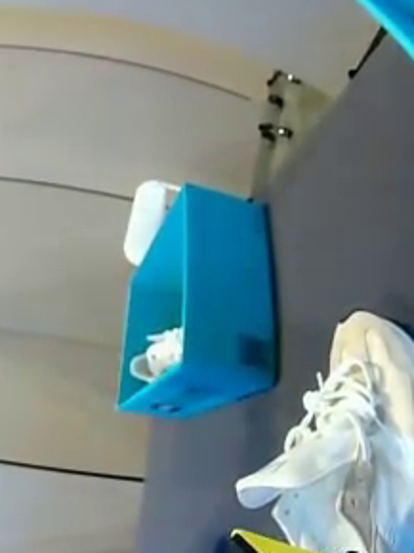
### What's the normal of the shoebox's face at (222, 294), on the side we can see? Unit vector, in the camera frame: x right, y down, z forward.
[0.41, -0.45, -0.79]

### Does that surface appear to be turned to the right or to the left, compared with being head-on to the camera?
right

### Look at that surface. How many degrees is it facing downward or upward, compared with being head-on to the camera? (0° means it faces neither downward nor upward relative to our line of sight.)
27 degrees up

